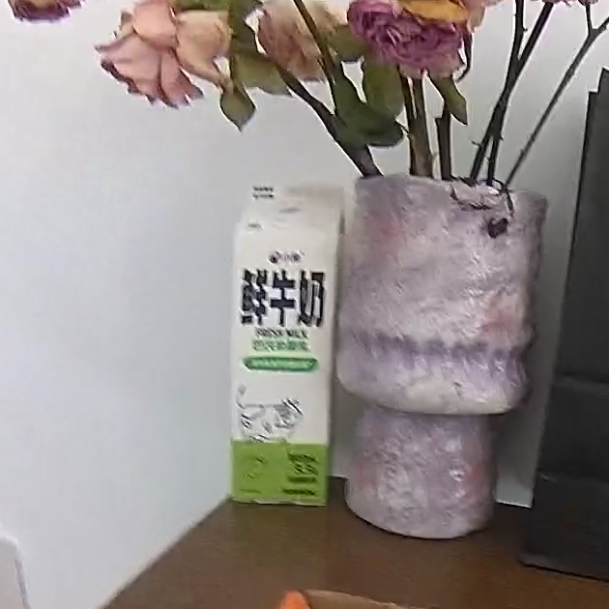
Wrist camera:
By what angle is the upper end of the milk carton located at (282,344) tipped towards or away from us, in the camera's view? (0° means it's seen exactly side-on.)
Towards by 10 deg
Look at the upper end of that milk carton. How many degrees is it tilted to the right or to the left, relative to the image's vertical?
Right by 1 deg
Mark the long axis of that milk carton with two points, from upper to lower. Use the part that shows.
(287,186) and (283,504)
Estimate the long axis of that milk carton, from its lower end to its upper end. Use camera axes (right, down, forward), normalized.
[0.01, -0.99, -0.11]
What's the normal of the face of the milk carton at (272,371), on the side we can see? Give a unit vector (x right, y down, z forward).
[-0.13, 0.11, -0.99]
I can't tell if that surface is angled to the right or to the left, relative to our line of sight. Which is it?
Left
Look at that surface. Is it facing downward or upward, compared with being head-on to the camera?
Down
